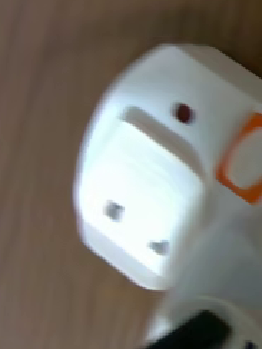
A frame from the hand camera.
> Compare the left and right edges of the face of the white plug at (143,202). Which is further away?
The left edge
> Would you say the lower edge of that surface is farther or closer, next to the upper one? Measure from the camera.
Farther
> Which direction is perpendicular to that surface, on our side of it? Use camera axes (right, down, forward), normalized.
[-0.74, 0.20, -0.64]
